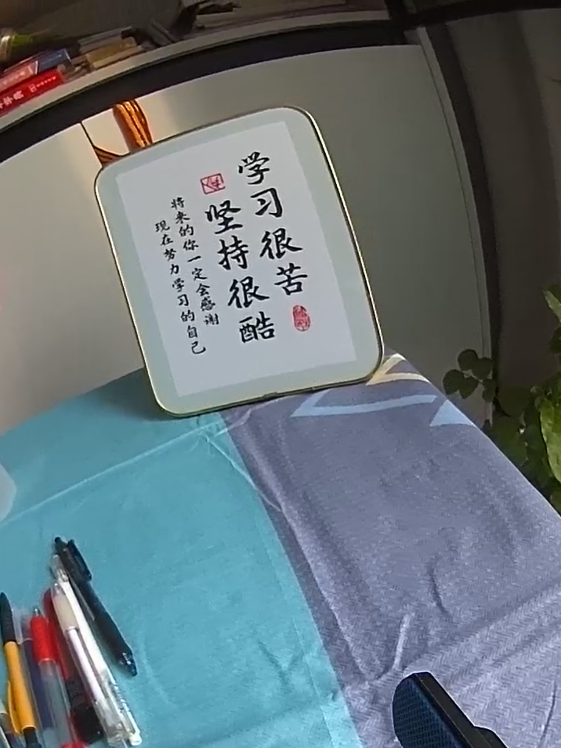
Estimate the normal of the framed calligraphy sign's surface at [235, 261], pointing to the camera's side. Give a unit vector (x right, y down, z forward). x=-0.13, y=0.09, z=-0.99
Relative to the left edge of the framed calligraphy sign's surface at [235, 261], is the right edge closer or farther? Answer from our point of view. closer
